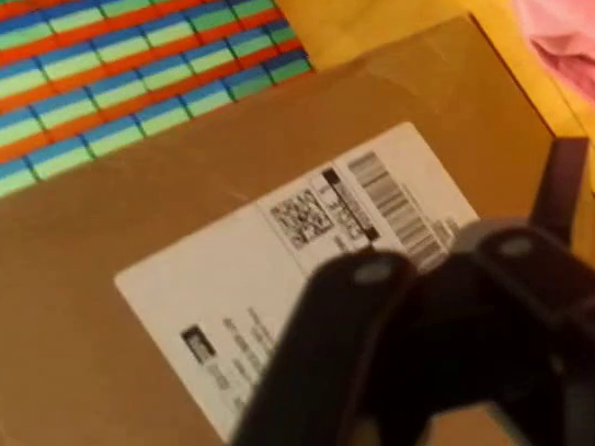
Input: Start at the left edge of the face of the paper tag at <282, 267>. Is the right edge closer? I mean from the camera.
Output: no
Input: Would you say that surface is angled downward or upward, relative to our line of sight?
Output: upward
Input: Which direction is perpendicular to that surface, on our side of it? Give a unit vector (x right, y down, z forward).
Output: [0.29, -0.32, -0.90]
